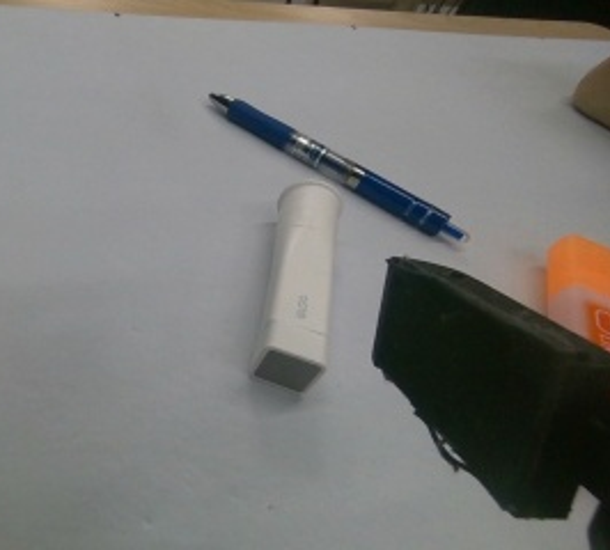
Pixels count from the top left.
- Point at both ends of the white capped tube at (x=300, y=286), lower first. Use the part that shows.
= (x=288, y=389) and (x=312, y=182)
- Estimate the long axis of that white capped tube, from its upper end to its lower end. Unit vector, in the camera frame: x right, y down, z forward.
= (-0.07, 0.70, -0.71)
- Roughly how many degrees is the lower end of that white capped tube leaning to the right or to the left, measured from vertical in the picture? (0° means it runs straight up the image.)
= left by 7°
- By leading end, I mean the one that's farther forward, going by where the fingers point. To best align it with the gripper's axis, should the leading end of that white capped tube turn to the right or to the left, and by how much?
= turn it left by 20°
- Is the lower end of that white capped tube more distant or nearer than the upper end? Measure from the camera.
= nearer
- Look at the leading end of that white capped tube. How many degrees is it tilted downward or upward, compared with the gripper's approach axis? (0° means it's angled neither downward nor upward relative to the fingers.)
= up by 30°
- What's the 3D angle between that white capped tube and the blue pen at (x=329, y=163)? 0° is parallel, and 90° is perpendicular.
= 64°
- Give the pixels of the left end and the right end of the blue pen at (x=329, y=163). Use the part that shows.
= (x=209, y=96) and (x=464, y=239)
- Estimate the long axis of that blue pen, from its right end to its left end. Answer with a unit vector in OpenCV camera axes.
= (-0.81, -0.58, 0.13)
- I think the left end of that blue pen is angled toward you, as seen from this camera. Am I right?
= nope
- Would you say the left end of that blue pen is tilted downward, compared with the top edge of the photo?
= nope
